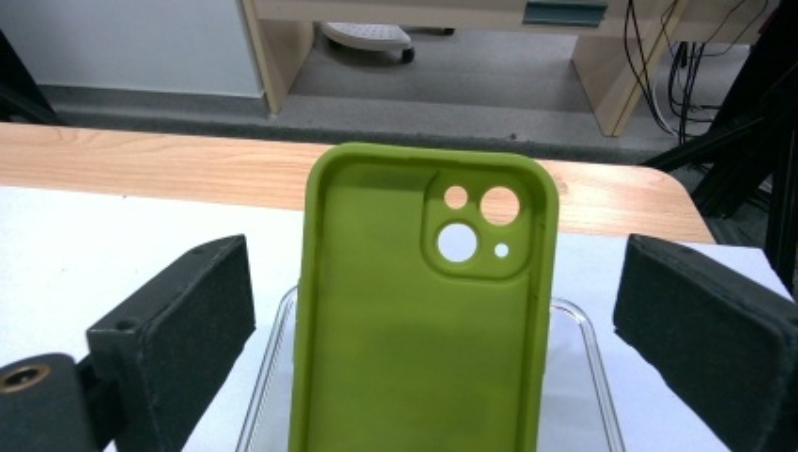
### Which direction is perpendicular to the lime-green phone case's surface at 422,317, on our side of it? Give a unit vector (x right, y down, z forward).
x=-0.01, y=-0.01, z=-1.00

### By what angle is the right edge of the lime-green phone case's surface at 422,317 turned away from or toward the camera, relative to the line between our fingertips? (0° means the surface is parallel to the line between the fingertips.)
1° toward

